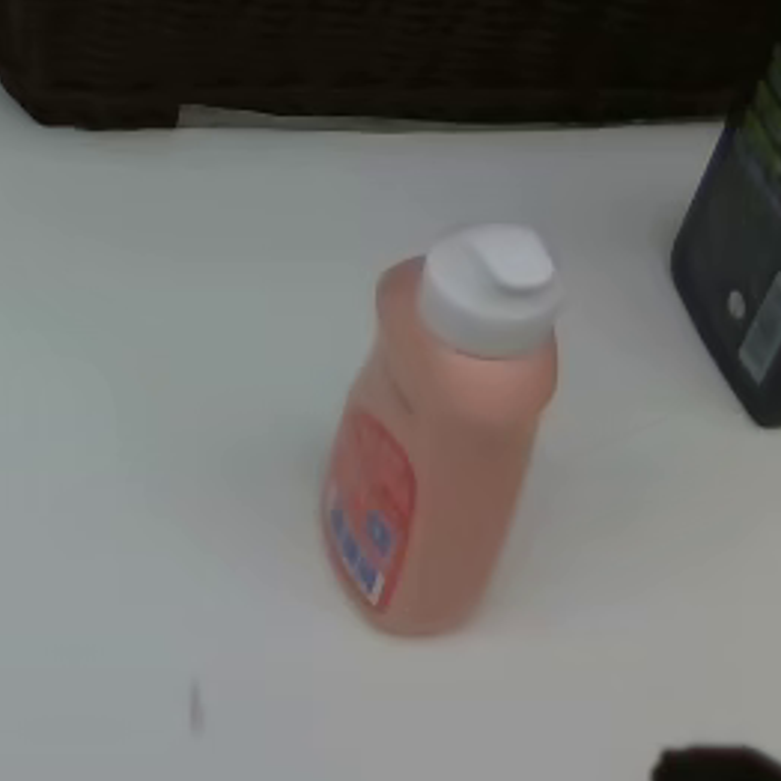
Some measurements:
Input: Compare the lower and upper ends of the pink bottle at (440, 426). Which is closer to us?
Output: upper
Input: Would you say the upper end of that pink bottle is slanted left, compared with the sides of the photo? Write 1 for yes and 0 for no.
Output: 0
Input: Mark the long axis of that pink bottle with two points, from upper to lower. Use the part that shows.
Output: (497, 221) and (385, 630)
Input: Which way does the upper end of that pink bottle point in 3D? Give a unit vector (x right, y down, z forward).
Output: x=0.17, y=-0.72, z=-0.67
